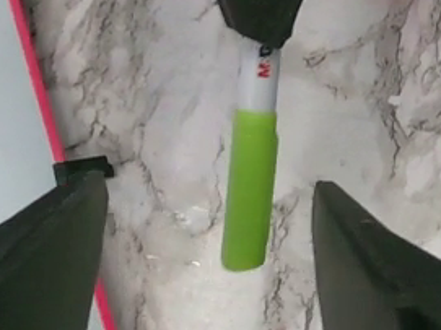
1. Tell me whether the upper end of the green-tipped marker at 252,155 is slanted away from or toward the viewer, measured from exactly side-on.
Toward the viewer
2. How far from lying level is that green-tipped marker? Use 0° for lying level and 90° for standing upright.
17°
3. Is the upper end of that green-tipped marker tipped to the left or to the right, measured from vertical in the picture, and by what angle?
To the right by 5°
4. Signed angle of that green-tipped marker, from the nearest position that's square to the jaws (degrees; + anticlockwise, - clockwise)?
-7
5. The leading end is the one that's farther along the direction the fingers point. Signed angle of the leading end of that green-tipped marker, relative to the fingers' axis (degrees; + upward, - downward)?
50
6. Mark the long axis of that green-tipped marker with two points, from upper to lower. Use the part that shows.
263,41 and 241,271
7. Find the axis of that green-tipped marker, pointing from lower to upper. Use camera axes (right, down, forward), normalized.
(0.08, -0.96, -0.26)
